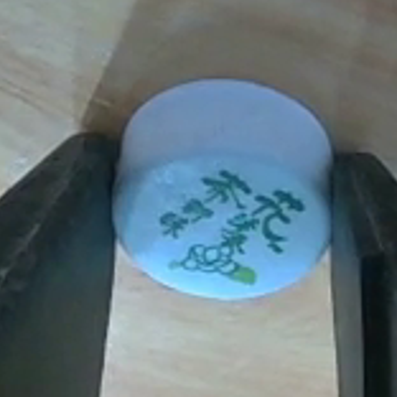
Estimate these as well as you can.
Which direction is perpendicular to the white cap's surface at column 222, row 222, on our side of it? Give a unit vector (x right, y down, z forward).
[-0.01, 0.65, -0.76]
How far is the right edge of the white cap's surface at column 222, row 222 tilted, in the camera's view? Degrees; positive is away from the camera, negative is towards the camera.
0
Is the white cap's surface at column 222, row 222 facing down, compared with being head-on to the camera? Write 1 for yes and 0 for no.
1
